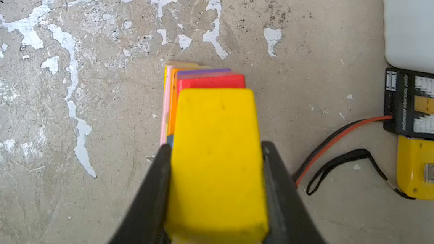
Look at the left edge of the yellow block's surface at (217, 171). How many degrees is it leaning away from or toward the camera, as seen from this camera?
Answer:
2° toward the camera
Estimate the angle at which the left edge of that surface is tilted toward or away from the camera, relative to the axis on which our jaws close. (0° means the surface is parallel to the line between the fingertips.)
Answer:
1° toward the camera
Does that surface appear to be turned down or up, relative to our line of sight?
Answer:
up
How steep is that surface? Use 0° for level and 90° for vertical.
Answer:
40°
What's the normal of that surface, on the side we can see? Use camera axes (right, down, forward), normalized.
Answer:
(0.04, -0.42, -0.91)
